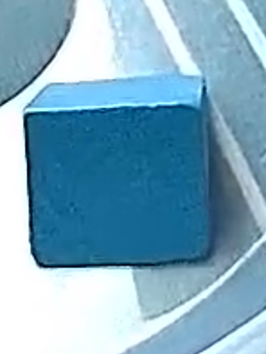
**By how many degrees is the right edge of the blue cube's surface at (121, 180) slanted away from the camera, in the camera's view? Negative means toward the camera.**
-5

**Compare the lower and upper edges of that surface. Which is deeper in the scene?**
the lower edge

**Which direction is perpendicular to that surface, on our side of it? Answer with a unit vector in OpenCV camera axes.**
x=-0.07, y=0.28, z=-0.96

